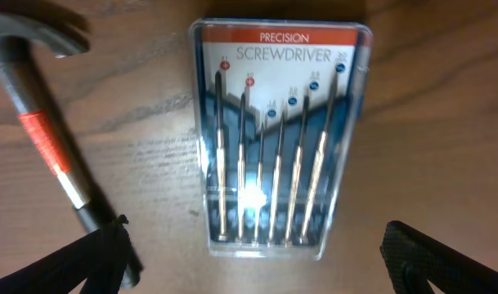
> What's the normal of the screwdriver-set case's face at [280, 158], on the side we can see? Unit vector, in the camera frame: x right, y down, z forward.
(-0.06, 0.46, -0.89)
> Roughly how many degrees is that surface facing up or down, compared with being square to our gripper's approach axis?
Down by 2 degrees.
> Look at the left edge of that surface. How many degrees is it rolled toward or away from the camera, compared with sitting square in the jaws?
Away by 2 degrees.
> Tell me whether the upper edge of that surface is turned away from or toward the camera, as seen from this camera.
Toward.
